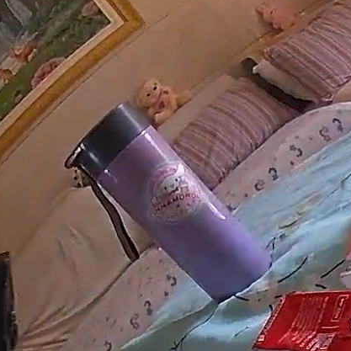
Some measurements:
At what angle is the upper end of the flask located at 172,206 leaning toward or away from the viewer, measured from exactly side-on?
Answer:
3 degrees toward
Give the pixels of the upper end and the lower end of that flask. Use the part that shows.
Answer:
95,125 and 252,286
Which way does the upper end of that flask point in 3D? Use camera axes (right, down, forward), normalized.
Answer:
[-0.70, -0.72, -0.01]
